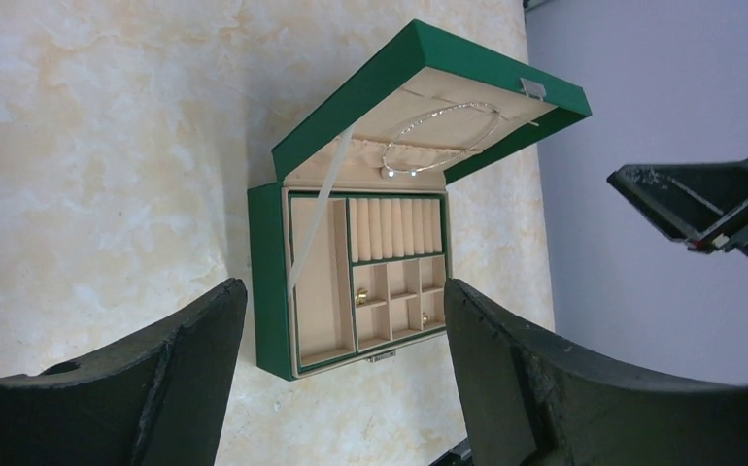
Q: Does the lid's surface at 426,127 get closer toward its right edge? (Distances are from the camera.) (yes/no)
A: No
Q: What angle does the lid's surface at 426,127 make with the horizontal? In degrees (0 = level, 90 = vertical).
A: 75°
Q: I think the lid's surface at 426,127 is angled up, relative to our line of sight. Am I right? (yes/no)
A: No
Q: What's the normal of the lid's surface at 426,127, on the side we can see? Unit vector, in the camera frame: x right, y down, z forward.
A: (0.23, 0.96, -0.19)
